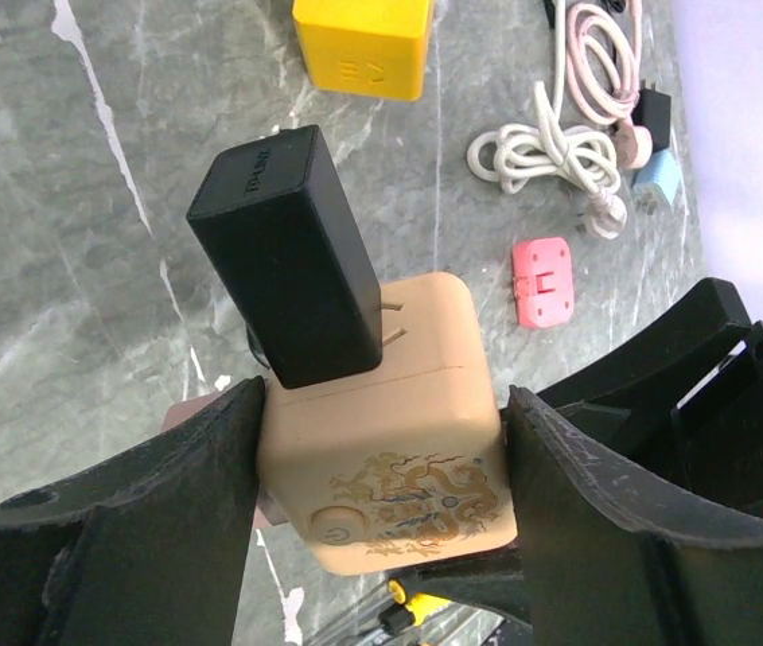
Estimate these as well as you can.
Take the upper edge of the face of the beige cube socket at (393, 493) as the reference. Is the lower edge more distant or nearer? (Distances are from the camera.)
more distant
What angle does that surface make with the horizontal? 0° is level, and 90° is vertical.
49 degrees
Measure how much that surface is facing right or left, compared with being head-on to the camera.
right by 3 degrees
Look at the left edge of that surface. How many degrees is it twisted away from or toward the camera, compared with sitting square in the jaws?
toward by 4 degrees
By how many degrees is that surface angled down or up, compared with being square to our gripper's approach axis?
up by 18 degrees
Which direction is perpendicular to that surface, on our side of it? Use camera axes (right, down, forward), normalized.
(0.01, 0.54, -0.84)
